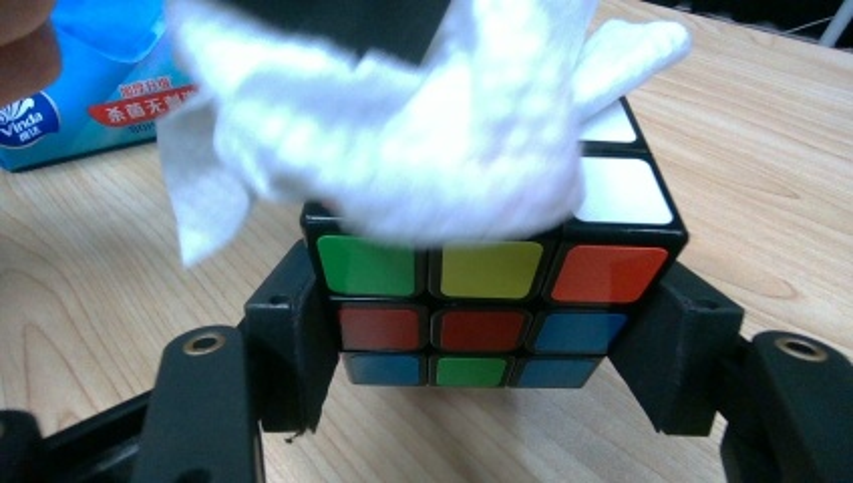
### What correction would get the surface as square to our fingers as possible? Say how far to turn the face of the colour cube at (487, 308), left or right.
turn it right by 2°

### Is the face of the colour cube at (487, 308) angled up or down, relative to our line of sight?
down

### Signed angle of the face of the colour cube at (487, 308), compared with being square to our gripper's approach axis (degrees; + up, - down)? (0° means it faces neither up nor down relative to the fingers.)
-28

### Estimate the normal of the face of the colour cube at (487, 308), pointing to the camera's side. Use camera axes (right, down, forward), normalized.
(-0.02, 0.71, -0.70)

